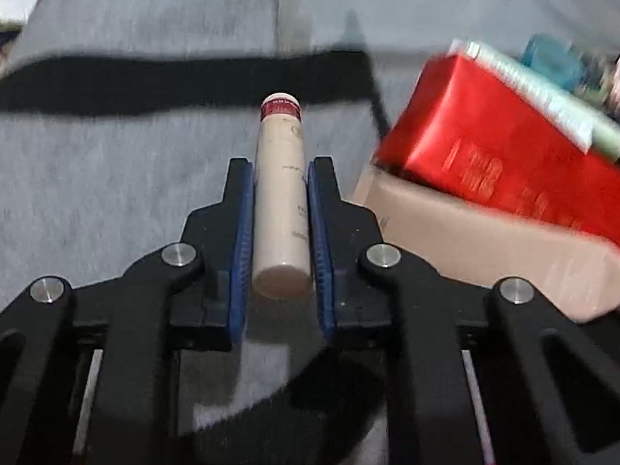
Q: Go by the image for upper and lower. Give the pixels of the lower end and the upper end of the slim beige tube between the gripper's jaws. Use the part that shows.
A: (282,298) and (281,92)
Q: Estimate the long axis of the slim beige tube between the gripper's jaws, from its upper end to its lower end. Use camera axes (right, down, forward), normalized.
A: [0.06, 0.72, -0.69]
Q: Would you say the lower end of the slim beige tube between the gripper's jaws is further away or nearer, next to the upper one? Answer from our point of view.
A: nearer
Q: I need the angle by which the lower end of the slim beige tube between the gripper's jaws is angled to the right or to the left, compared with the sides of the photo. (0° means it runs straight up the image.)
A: 0°
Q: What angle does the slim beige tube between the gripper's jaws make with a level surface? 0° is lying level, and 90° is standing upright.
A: 18°
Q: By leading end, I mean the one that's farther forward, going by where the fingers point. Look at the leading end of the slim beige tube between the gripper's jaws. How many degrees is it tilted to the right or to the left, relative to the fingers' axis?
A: 0°
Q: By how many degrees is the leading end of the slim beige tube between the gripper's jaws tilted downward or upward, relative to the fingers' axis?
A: 8° up
